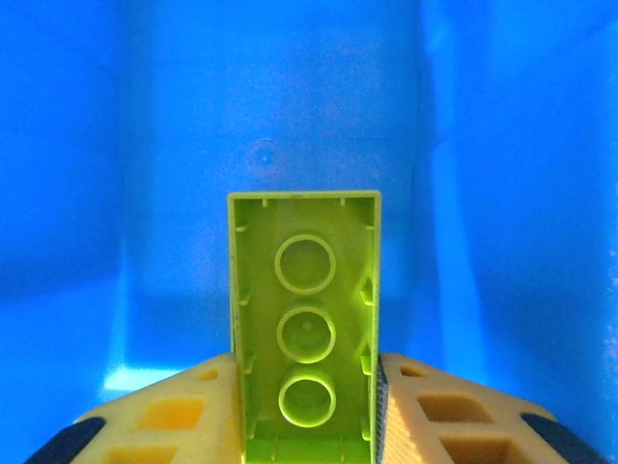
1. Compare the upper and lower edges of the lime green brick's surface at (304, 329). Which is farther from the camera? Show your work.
Normal (right, down, forward): [-0.02, 0.11, -0.99]
Result: the lower edge
